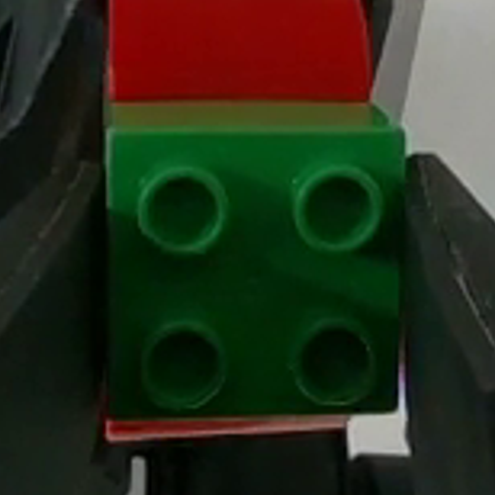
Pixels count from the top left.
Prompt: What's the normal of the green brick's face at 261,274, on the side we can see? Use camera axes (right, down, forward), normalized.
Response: (-0.04, 0.14, -0.99)

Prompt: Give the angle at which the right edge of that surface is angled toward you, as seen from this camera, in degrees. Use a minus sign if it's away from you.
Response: 1

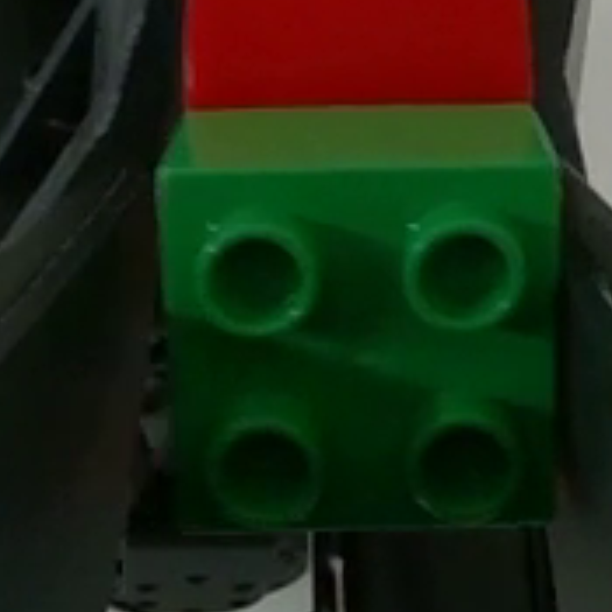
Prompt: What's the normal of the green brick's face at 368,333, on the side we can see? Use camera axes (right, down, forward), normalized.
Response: (-0.07, 0.34, -0.94)

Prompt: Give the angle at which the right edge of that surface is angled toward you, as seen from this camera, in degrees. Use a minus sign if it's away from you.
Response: 1

